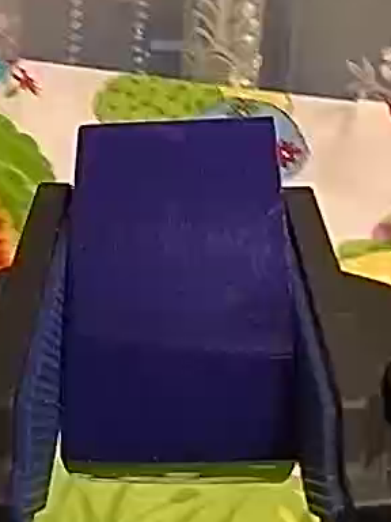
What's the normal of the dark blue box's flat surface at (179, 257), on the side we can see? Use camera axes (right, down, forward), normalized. [-0.04, -0.36, -0.93]
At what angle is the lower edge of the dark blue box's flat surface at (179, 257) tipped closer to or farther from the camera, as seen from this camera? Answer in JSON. {"direction": "closer", "degrees": 22}
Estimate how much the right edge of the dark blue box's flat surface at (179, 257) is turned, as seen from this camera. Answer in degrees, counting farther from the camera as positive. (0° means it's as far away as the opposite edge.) -4
